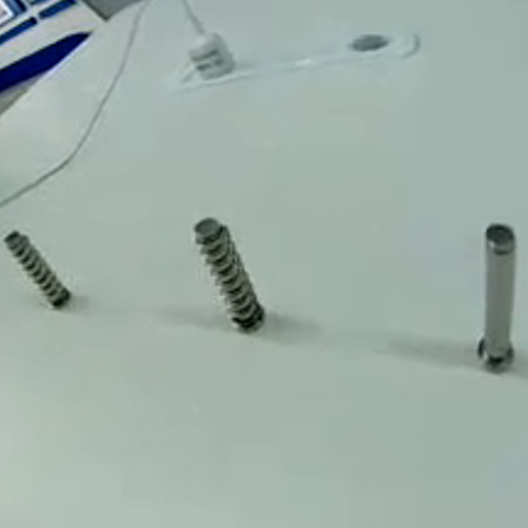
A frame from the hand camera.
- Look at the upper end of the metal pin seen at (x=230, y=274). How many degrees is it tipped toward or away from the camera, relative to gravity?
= 1 degree away from the camera
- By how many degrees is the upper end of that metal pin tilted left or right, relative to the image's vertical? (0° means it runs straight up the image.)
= 24 degrees left
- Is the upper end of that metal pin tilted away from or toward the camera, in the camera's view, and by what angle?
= 37 degrees toward the camera
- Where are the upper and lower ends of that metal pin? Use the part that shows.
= (x=204, y=219) and (x=253, y=329)
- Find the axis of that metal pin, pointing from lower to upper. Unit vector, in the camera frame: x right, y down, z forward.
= (-0.30, -0.74, -0.60)
